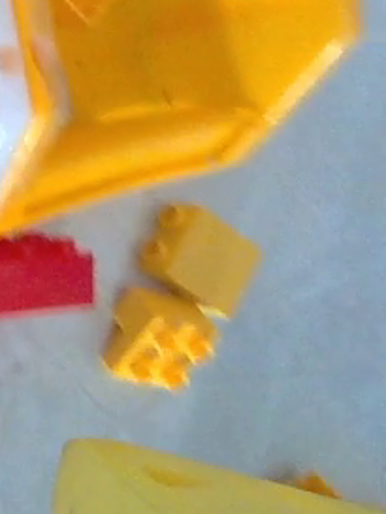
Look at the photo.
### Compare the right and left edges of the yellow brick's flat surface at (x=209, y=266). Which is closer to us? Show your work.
Normal (right, down, forward): (0.70, 0.09, -0.71)
Result: Left.

